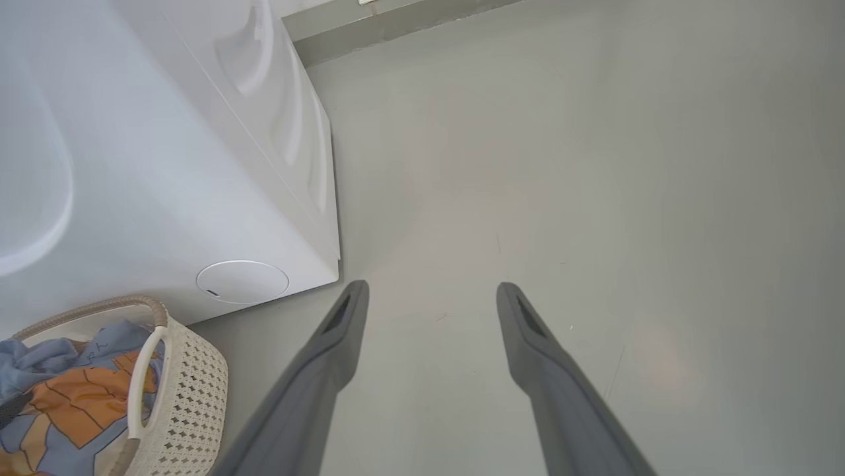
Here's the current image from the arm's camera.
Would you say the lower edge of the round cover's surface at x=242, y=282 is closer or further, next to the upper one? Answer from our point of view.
Further
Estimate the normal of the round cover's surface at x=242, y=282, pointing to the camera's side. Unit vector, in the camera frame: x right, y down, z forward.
[0.20, 0.79, -0.59]
